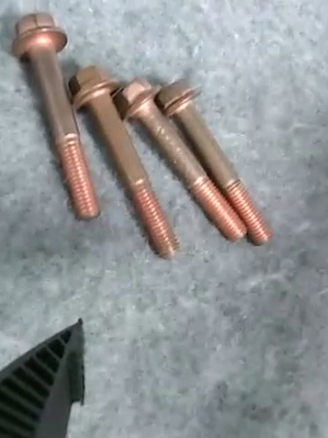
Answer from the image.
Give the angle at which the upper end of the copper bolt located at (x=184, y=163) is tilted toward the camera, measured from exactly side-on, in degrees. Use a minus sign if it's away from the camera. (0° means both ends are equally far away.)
5
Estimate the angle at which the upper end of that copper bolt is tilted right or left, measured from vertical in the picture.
37 degrees left
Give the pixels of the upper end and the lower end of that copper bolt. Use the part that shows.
(x=126, y=85) and (x=240, y=238)
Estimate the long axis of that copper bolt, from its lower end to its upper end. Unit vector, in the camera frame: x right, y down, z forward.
x=-0.61, y=-0.78, z=-0.15
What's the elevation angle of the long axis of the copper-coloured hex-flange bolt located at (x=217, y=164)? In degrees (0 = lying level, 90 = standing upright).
4 degrees
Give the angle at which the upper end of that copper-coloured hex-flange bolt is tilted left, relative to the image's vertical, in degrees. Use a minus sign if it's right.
33
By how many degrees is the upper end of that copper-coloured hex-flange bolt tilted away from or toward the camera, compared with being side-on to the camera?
2 degrees toward
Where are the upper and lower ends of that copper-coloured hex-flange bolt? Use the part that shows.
(x=167, y=85) and (x=267, y=241)
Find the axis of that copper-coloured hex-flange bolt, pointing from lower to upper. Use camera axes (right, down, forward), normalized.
x=-0.55, y=-0.83, z=-0.07
